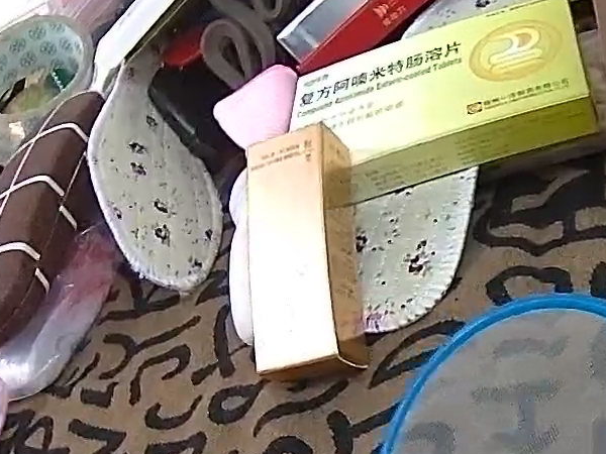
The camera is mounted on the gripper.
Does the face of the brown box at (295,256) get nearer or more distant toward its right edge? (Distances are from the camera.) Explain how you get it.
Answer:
Normal (right, down, forward): (-0.50, -0.29, -0.82)
Result: Nearer
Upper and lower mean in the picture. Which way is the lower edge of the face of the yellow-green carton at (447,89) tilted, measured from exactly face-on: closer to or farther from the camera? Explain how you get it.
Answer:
Normal (right, down, forward): (-0.50, -0.56, -0.66)
Result: Closer to the camera
